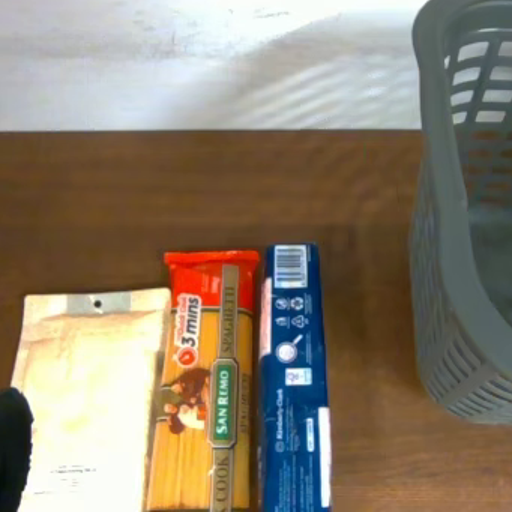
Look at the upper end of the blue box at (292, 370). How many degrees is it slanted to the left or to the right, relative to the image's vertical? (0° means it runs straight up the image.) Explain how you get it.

Ends: upper (290, 245); lower (295, 511)
Result: 1° left.

